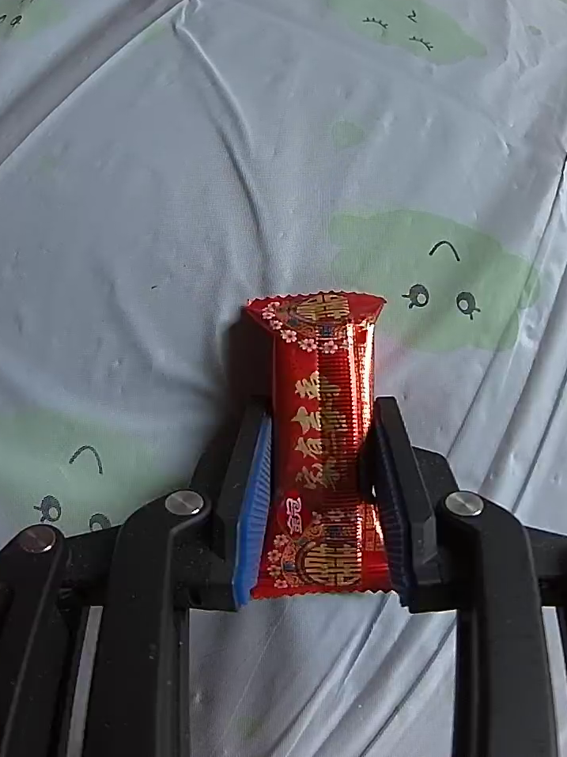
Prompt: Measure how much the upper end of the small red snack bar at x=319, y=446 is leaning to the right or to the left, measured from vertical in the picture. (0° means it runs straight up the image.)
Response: 0°

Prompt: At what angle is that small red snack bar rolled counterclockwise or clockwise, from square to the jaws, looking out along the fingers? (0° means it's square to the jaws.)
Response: 0°

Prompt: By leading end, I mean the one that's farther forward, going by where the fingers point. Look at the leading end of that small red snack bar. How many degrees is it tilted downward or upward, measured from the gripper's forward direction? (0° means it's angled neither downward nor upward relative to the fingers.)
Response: 57° up

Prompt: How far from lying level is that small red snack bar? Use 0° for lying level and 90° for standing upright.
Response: 5°

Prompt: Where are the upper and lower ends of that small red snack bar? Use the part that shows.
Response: x=320, y=290 and x=318, y=601

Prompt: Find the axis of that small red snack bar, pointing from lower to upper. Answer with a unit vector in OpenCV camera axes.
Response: x=0.02, y=-0.99, z=0.12

